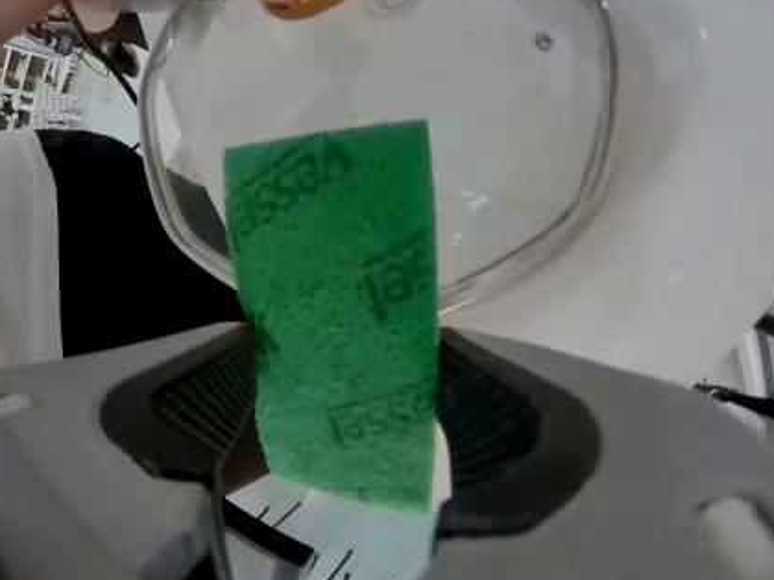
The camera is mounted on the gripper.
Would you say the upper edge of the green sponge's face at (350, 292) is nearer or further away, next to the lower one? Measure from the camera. Nearer.
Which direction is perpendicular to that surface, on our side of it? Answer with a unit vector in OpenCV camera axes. x=0.04, y=0.31, z=-0.95
